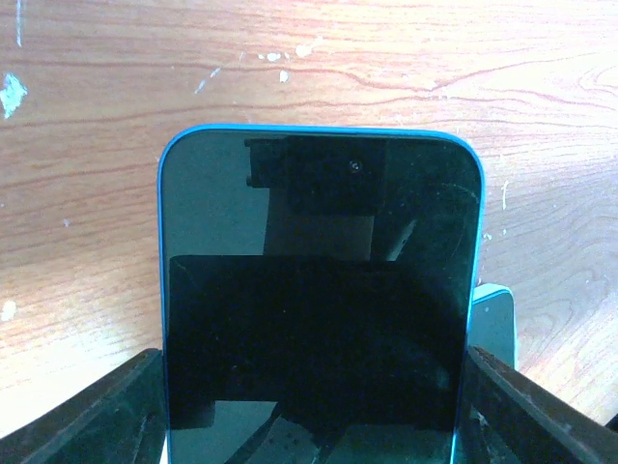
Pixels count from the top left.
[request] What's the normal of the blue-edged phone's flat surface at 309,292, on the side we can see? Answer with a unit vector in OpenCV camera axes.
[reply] x=0.04, y=0.14, z=-0.99
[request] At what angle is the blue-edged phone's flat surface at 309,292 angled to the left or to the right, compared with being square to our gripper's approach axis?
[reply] Right by 3°
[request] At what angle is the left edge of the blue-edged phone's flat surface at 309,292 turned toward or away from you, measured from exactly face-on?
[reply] Toward by 2°
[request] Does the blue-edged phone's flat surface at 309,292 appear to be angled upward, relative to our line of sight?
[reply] Nope
